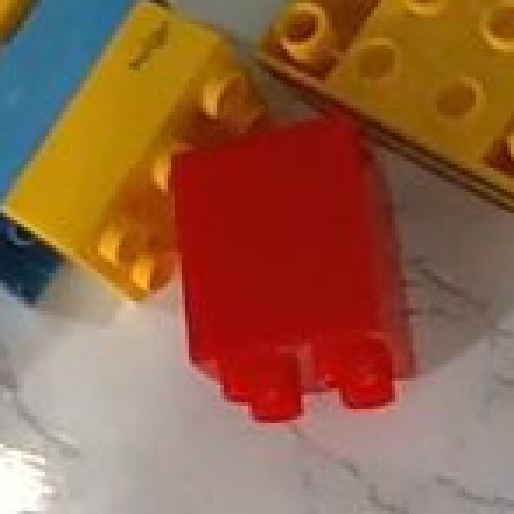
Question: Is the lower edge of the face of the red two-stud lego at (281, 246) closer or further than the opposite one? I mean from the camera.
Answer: closer

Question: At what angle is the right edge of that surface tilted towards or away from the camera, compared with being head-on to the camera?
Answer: towards by 16°

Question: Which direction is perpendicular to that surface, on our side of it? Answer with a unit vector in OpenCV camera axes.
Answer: [-0.27, -0.31, -0.91]

